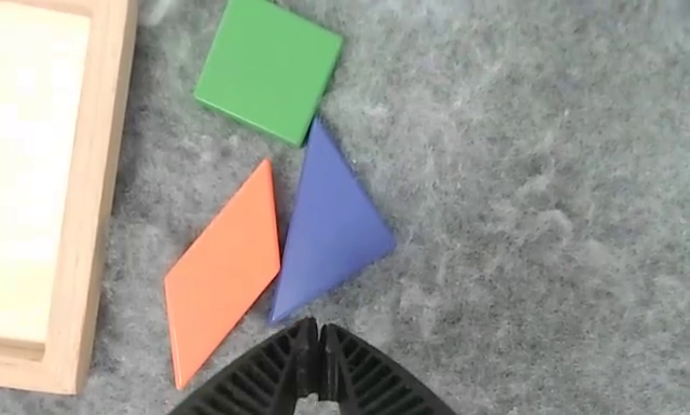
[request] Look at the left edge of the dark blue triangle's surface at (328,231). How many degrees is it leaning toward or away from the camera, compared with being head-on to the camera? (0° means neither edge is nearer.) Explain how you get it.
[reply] Normal (right, down, forward): [0.07, -0.06, -1.00]
Result: toward by 2°
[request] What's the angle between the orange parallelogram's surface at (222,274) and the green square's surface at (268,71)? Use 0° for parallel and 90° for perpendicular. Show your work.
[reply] Normal (right, down, forward): [0.04, -0.07, -1.00]
Other normal: [0.09, 0.00, -1.00]
Result: 5°
